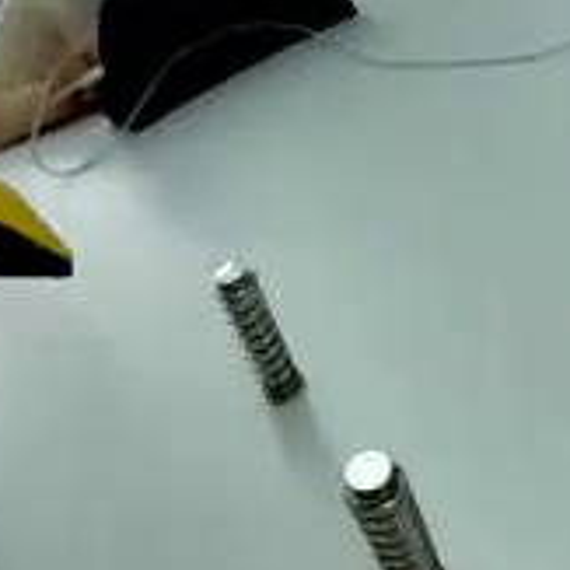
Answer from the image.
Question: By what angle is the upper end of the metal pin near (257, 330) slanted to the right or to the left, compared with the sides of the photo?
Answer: 25 degrees to the left.

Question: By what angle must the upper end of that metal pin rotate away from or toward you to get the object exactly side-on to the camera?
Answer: Turn it 36 degrees away from me.

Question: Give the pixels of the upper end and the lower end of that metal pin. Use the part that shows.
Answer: (226, 263) and (290, 397)

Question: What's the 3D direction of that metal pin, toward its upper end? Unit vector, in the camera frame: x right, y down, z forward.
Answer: x=-0.33, y=-0.77, z=-0.55

